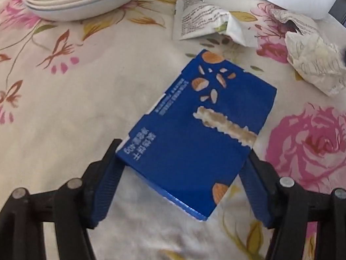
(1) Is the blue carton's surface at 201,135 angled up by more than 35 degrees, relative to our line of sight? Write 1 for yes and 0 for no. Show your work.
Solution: Normal (right, down, forward): [0.03, -0.38, -0.92]
Result: 0
